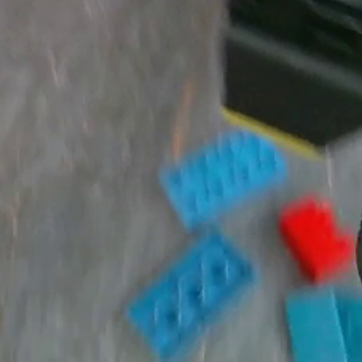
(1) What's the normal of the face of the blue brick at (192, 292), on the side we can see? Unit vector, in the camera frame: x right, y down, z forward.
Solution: x=-0.03, y=-0.25, z=-0.97
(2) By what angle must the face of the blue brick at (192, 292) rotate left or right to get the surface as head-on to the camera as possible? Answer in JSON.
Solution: {"turn": "right", "degrees": 1}
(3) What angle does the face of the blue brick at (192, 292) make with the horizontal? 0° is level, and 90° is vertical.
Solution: 4°
